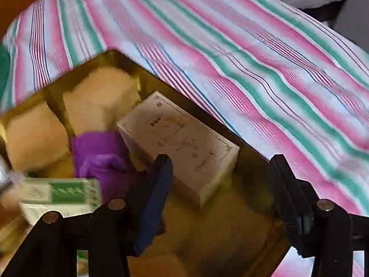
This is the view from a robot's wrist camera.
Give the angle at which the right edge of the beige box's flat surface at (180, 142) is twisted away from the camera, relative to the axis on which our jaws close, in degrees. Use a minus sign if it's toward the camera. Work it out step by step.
Normal (right, down, forward): [-0.06, -0.50, -0.86]
Line between the fingertips: [0.99, 0.02, -0.15]
Result: 3
